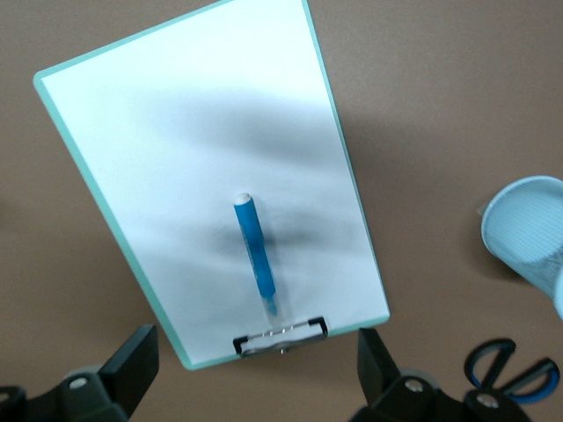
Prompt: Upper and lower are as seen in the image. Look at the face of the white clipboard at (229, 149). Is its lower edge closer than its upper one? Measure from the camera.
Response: no

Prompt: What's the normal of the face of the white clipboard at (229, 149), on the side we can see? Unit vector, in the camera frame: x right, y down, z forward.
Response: x=-0.03, y=0.32, z=-0.95

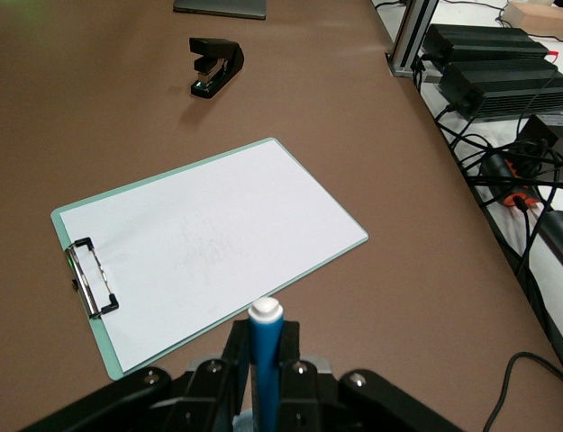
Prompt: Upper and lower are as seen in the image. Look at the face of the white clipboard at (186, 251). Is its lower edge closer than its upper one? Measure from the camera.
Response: yes

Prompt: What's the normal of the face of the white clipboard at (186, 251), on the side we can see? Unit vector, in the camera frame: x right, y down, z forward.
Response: x=0.10, y=-0.65, z=-0.76

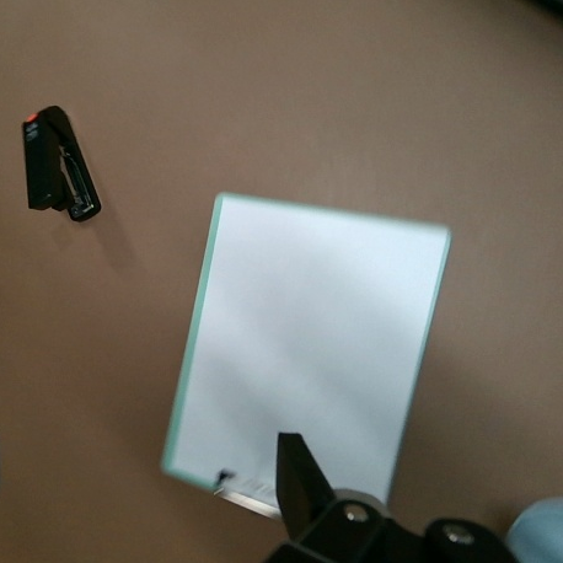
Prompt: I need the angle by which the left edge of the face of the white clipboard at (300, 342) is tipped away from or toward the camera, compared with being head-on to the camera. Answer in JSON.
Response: {"direction": "away", "degrees": 8}

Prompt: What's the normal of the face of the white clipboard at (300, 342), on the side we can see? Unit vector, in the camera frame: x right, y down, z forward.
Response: x=-0.17, y=0.02, z=-0.99

